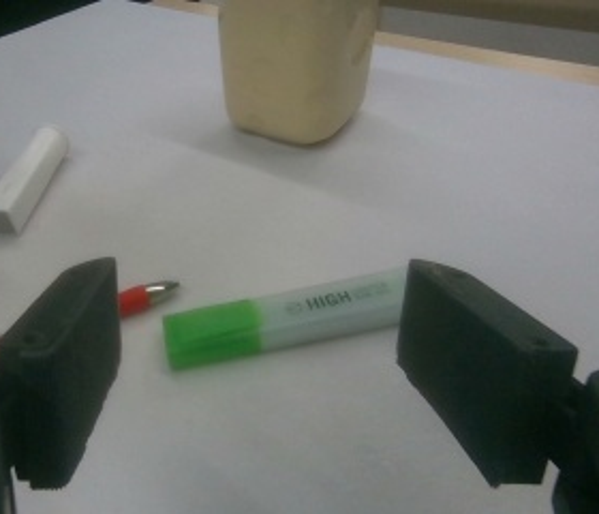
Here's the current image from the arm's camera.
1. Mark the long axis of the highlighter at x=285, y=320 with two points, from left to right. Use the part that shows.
x=165, y=345 and x=412, y=294
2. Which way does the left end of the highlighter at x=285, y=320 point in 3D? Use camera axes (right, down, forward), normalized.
(-0.95, 0.19, -0.25)
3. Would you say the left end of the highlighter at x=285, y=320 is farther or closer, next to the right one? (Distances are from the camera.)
closer
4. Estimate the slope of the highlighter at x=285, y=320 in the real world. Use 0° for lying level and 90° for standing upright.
1 degree
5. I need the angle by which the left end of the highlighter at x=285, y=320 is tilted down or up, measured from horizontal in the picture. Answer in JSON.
{"direction": "down", "degrees": 12}
